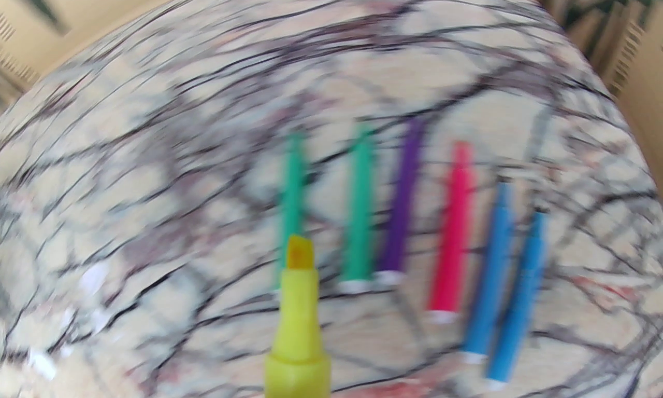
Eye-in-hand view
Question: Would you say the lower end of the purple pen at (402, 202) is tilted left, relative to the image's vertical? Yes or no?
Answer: yes

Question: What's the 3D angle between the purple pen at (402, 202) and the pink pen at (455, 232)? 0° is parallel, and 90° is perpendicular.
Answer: 1 degree

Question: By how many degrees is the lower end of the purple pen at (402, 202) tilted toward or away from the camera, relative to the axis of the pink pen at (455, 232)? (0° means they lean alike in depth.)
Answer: 0 degrees

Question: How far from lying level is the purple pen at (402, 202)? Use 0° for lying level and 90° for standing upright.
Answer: 0 degrees

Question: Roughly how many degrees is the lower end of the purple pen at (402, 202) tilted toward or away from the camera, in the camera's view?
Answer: 25 degrees toward the camera

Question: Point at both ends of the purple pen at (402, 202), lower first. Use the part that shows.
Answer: (386, 285) and (414, 118)

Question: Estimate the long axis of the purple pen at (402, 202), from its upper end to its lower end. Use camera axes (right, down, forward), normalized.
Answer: (-0.23, 0.90, -0.36)

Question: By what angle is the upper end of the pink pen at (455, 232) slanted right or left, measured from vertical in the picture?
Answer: 7 degrees right

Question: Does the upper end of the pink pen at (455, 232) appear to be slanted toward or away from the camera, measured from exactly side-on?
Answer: away from the camera

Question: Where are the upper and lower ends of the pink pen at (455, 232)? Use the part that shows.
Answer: (463, 141) and (440, 322)

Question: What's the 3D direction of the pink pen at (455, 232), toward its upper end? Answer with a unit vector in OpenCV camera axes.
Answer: (0.23, -0.91, 0.35)

